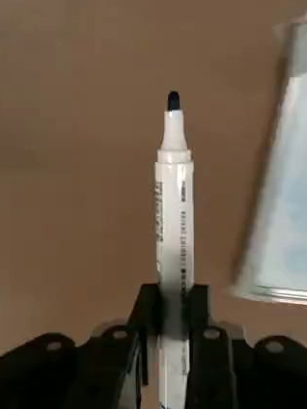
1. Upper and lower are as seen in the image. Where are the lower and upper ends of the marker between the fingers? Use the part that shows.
<174, 408> and <174, 92>
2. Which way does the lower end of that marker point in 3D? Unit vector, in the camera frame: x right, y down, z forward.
(0.01, 0.99, 0.15)
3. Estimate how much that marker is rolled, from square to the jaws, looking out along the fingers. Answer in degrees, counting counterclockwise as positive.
-1
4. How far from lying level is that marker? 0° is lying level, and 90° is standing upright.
16°
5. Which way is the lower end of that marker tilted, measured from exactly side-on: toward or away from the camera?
away from the camera
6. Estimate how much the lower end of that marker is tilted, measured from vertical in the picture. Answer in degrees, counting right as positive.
0
